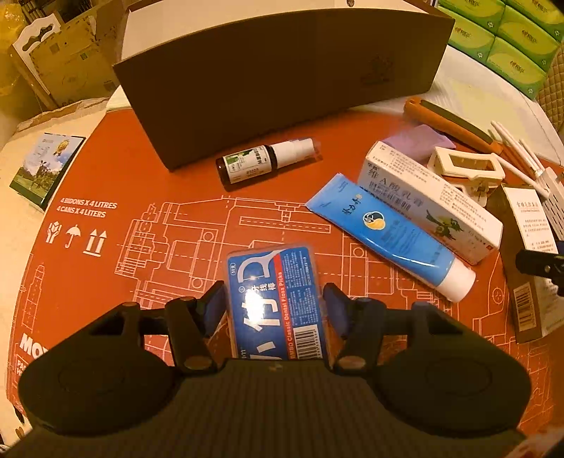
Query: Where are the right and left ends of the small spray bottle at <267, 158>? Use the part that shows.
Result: <316, 144> and <218, 174>
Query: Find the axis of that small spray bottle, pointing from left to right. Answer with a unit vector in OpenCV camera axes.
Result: (0.91, -0.34, 0.24)
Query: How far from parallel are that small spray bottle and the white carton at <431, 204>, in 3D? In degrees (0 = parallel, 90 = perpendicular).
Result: 63 degrees
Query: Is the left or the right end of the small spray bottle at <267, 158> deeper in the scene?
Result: the right end
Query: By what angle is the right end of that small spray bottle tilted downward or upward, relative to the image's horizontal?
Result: upward by 17 degrees
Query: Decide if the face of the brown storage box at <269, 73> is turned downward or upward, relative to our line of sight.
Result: downward
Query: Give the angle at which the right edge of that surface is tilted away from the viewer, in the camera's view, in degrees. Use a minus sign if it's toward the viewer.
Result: 27
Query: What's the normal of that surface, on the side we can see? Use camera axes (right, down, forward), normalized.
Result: (0.42, 0.83, -0.38)
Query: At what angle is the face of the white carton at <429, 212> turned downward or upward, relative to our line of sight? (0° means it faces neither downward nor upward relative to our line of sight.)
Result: downward by 45 degrees
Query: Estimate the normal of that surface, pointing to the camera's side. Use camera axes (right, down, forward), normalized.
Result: (-0.61, 0.70, -0.37)
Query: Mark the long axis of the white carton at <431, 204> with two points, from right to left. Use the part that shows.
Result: <495, 253> and <363, 160>
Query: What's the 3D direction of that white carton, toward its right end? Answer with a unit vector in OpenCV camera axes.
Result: (0.79, 0.55, -0.28)
